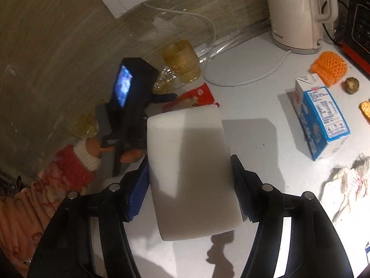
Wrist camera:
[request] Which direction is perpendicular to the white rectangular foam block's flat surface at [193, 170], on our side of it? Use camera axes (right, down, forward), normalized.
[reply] [-0.13, -0.28, -0.95]
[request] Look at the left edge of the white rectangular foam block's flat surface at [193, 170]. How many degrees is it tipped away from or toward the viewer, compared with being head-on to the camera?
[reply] away from the viewer by 4°
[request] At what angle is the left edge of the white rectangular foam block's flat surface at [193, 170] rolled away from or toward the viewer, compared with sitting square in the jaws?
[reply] away from the viewer by 6°
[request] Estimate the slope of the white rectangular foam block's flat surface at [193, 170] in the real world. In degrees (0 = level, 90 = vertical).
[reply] 23°
